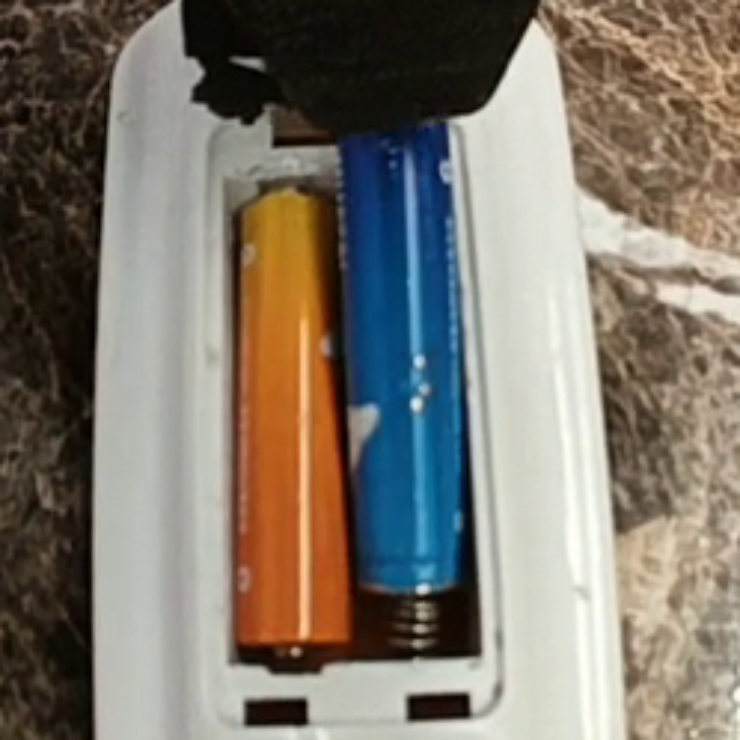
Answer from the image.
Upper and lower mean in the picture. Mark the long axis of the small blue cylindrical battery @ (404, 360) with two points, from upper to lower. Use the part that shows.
(394, 127) and (413, 593)
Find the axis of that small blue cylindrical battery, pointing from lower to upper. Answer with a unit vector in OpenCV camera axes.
[-0.04, -0.98, 0.18]
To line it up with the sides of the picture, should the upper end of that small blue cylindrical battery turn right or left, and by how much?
turn it 2 degrees right
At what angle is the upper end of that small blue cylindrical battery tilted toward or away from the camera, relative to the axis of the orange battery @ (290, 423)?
7 degrees toward the camera
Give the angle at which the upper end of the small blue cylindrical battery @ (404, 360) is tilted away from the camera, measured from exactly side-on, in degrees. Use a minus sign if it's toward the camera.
11
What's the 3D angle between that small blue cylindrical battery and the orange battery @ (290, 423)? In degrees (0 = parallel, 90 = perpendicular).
7 degrees
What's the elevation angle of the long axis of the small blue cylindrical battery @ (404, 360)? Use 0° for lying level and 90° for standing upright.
7 degrees
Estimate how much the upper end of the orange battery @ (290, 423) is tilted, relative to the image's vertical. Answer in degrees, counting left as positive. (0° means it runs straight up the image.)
1
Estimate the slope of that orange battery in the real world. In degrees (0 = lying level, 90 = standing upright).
0 degrees
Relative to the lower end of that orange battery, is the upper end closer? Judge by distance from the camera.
no
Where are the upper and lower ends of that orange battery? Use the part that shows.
(286, 191) and (297, 655)
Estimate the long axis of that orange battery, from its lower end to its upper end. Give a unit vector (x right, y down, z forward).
[-0.04, -0.95, 0.30]
